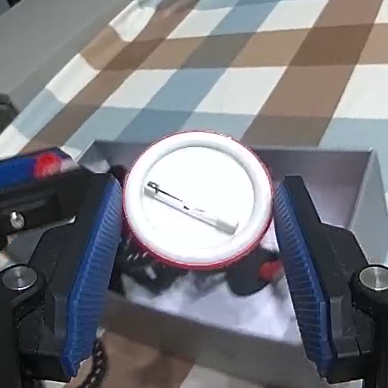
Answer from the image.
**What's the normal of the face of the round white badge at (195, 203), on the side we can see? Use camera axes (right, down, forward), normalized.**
(0.05, -0.34, -0.94)

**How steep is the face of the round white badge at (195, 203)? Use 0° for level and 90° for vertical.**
37°

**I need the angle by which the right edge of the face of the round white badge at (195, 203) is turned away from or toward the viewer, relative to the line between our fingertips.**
4° away

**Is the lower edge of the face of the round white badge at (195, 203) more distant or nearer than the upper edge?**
nearer

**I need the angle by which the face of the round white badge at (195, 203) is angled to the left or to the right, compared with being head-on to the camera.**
3° right

